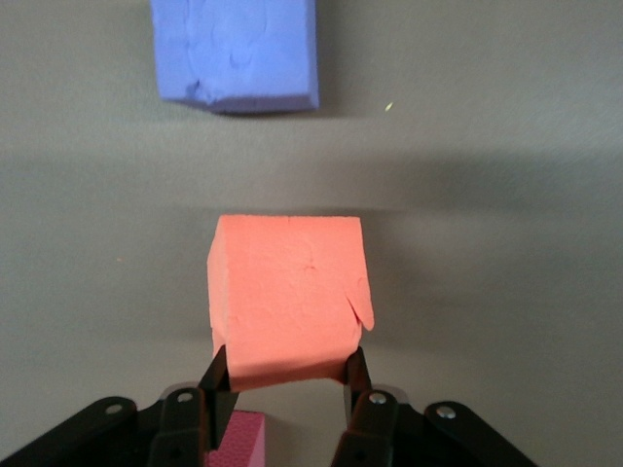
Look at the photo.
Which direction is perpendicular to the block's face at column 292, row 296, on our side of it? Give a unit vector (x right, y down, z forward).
[0.27, -0.25, -0.93]
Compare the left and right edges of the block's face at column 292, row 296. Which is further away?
Right
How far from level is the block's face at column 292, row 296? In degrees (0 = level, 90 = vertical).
34 deg
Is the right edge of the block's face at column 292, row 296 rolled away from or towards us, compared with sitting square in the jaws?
Away
